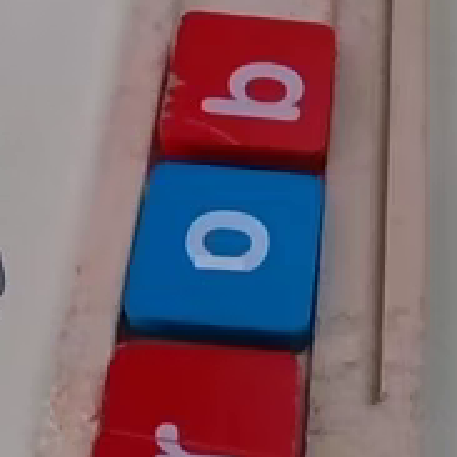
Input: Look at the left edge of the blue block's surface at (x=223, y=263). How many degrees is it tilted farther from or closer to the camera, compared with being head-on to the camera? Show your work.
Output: Normal (right, down, forward): x=-0.03, y=-0.53, z=-0.85
Result: 2 degrees farther
